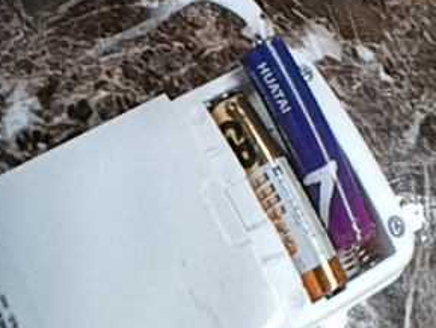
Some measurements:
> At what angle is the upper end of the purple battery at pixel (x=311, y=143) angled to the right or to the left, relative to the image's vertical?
left by 26 deg
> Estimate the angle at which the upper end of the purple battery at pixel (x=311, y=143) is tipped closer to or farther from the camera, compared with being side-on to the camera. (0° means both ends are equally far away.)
closer by 3 deg
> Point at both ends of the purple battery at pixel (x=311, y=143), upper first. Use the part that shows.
(x=256, y=43) and (x=356, y=247)
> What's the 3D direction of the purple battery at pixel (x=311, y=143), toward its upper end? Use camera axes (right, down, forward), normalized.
(-0.46, -0.89, 0.00)
